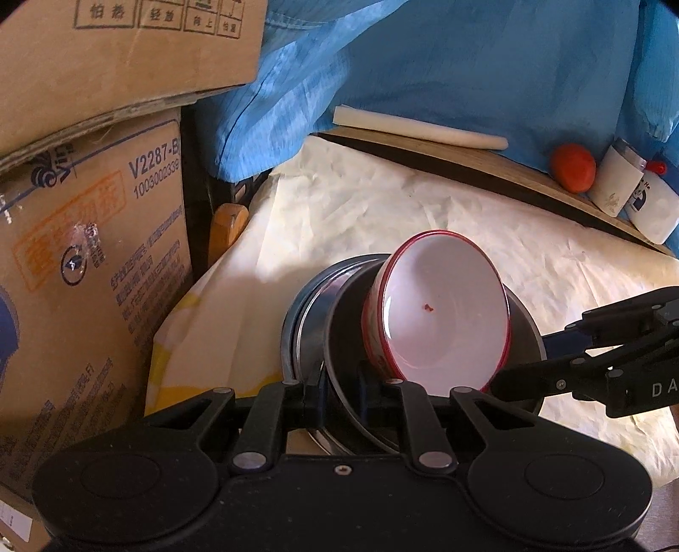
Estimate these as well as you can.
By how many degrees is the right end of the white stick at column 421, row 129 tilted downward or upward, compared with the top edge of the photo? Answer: Down by 11°.
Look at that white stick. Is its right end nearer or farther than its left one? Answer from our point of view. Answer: Farther.
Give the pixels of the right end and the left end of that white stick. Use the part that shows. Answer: column 507, row 150 and column 333, row 117
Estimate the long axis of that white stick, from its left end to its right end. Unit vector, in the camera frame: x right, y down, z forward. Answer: [0.99, 0.03, 0.14]
